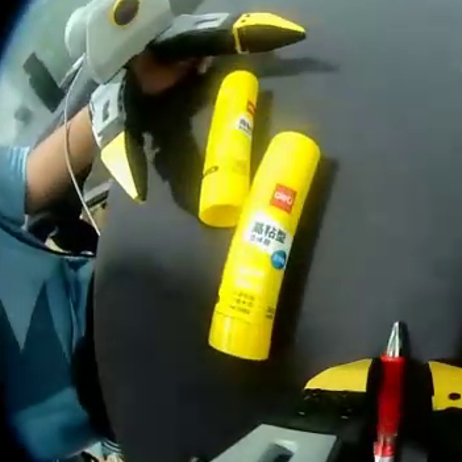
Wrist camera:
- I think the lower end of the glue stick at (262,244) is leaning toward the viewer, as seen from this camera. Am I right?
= Yes
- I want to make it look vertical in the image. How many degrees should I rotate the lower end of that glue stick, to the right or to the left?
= Turn it 16° right
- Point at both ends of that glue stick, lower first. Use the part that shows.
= (239,357) and (300,135)
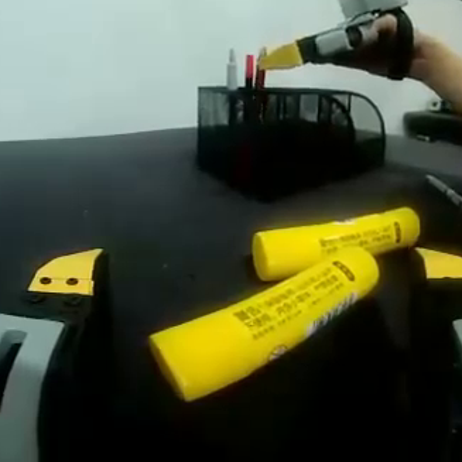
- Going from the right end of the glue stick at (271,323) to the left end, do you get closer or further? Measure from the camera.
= Closer
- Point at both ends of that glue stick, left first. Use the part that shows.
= (161,372) and (372,257)
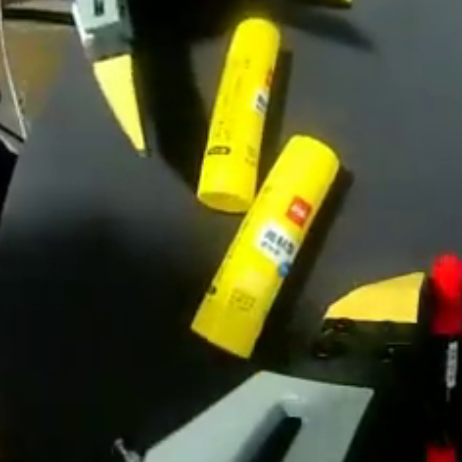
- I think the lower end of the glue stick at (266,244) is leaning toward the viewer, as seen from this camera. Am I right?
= Yes
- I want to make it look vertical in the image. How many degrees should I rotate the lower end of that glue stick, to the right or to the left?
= Turn it 27° right
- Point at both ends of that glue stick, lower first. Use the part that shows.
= (217,346) and (321,143)
